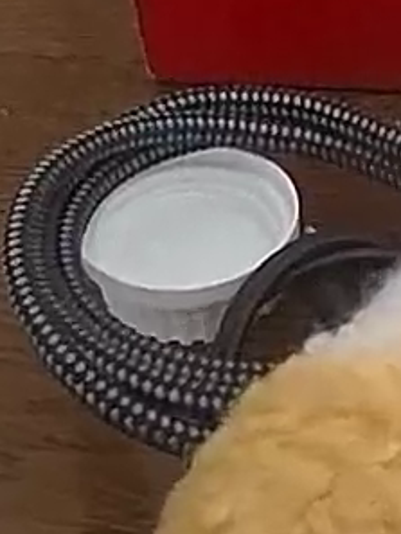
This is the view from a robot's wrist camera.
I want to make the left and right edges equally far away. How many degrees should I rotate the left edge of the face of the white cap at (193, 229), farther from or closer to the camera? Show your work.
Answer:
Normal (right, down, forward): x=-0.11, y=-0.72, z=-0.68
Result: turn it closer to the camera by 10 degrees
